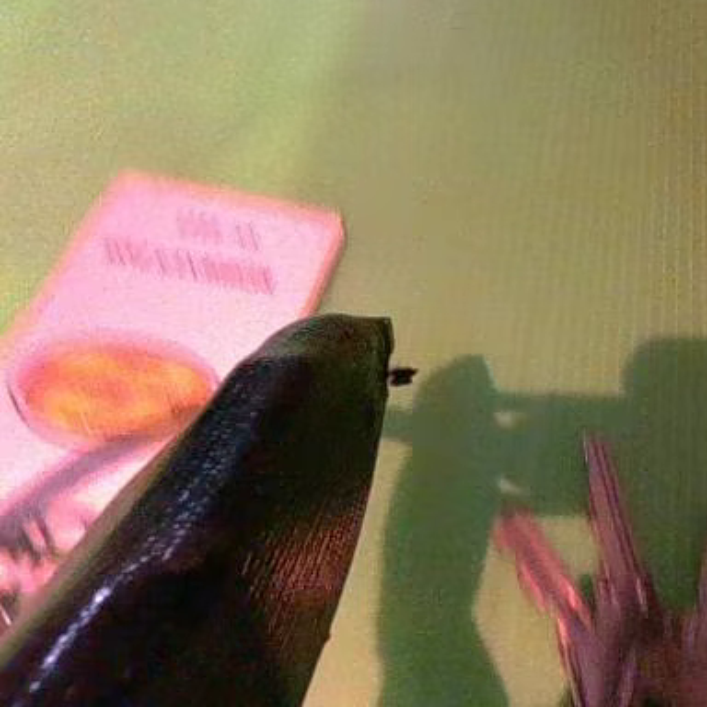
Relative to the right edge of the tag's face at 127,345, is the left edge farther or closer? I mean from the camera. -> Farther.
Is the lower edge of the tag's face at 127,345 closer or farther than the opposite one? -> Closer.
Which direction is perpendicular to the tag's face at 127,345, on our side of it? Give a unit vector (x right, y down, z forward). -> x=-0.16, y=-0.42, z=-0.89
